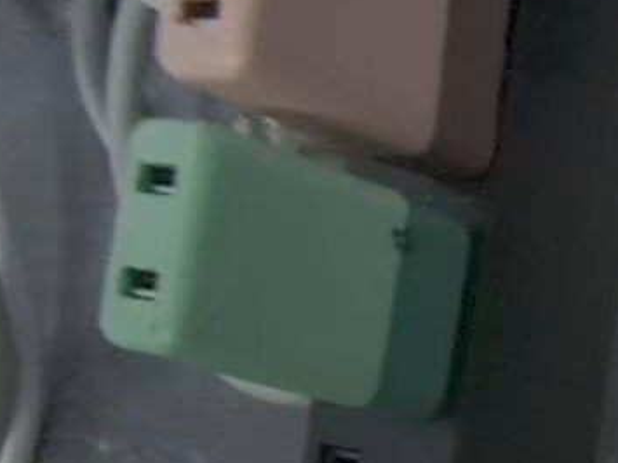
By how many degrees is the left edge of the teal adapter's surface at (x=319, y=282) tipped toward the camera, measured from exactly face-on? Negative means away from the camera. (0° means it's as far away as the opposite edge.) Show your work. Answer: Normal (right, down, forward): (0.45, 0.01, -0.90)
Result: 27
